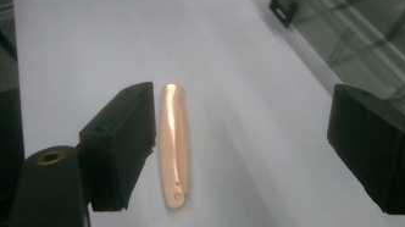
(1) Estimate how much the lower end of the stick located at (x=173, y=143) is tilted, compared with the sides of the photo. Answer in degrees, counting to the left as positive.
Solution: -2
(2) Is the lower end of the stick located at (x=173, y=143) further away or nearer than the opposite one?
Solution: nearer
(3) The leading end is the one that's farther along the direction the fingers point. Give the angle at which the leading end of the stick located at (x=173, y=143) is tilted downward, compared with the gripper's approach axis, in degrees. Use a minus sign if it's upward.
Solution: -42
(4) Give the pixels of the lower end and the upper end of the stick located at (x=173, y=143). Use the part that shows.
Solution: (x=175, y=209) and (x=172, y=83)
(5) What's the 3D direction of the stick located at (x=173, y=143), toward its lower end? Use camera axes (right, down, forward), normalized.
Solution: (0.08, 0.92, -0.39)
